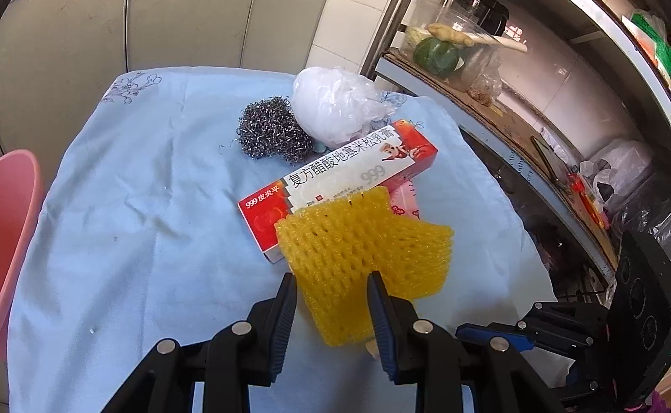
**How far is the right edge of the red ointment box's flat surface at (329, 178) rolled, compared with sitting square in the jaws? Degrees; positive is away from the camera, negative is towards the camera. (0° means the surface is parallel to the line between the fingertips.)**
-3

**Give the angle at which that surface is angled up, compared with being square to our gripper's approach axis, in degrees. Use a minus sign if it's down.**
42

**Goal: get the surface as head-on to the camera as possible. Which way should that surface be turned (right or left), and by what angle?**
Turn it right by 4 degrees.

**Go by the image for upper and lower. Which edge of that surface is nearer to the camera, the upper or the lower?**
The lower edge.

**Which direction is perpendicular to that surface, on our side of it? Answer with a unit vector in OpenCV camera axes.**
x=-0.04, y=-0.48, z=-0.88

